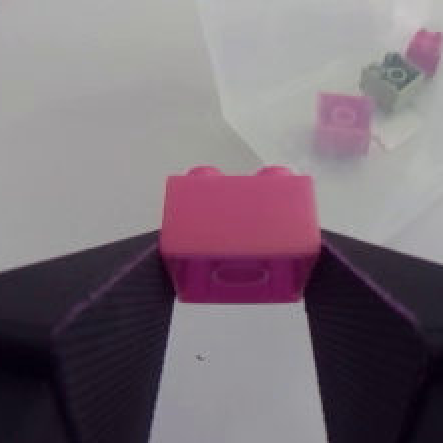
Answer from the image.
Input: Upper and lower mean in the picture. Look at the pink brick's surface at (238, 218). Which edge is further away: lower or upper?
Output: the upper edge
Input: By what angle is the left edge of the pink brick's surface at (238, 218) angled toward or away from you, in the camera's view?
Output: 2 degrees away from me
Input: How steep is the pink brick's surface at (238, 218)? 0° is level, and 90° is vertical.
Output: 9 degrees
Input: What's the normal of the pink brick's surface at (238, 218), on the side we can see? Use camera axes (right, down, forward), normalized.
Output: x=-0.06, y=-0.41, z=-0.91
